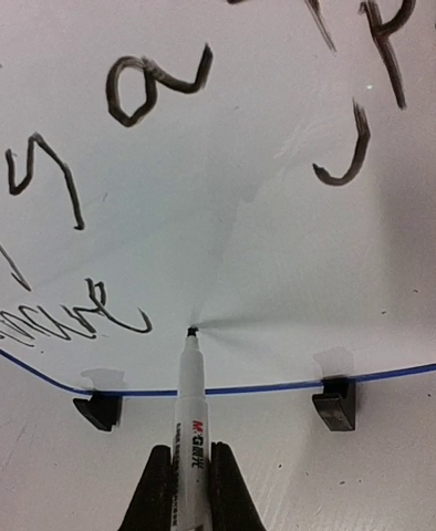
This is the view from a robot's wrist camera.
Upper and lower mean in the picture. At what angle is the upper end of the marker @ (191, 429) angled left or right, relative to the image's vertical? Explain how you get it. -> Ends: upper (192, 328); lower (191, 530)
Result: 0°
